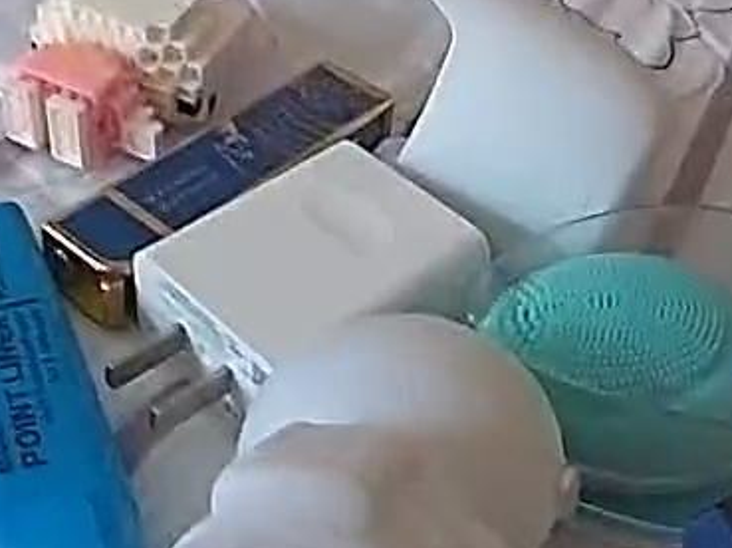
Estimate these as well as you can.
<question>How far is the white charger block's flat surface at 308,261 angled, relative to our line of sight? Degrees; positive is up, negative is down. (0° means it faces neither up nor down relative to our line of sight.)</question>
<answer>45</answer>
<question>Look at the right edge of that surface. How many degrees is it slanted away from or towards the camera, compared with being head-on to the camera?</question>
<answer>Away from the camera by 3°.</answer>
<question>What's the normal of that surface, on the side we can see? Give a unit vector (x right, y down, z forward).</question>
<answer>x=0.06, y=-0.70, z=-0.71</answer>
